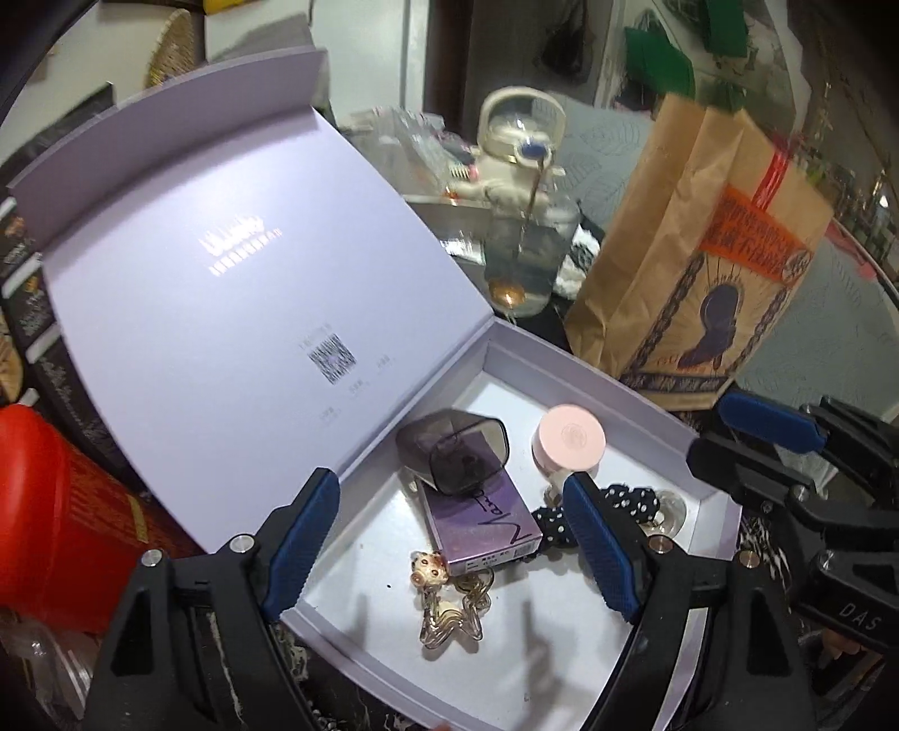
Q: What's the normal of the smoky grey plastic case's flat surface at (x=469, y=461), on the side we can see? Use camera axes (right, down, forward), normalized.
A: x=0.49, y=0.06, z=-0.87
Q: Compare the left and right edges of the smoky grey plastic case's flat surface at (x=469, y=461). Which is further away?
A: Right
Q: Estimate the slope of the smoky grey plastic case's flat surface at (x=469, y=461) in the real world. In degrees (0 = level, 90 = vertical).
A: 48°
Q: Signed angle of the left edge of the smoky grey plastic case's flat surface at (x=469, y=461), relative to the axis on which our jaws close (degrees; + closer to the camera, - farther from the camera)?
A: 28
